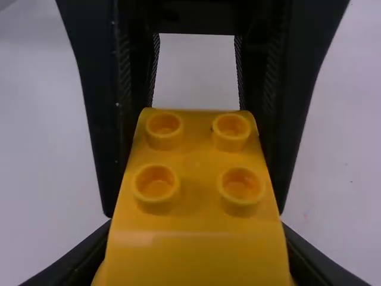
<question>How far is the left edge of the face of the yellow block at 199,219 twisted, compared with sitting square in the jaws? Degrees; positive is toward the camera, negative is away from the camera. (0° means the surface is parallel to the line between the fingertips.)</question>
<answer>3</answer>
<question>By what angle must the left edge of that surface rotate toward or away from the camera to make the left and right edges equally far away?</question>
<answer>Turn it 4° away from the camera.</answer>
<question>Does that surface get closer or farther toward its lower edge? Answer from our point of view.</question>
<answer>Closer.</answer>
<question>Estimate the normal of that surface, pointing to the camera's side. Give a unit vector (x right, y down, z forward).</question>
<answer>[0.04, -0.65, -0.76]</answer>
